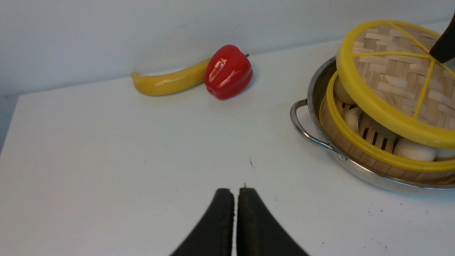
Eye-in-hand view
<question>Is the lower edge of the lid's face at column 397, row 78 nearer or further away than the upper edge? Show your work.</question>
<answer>Normal (right, down, forward): (0.08, -0.54, -0.84)
Result: Nearer</answer>
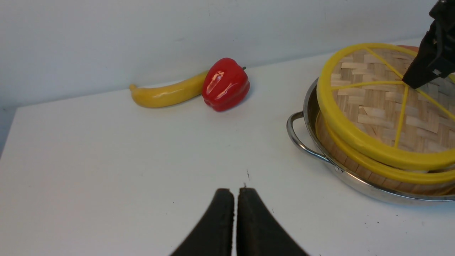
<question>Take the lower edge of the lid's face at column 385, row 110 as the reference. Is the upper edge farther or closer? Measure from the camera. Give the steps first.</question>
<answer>Normal (right, down, forward): (-0.08, -0.60, -0.80)
Result: Farther</answer>
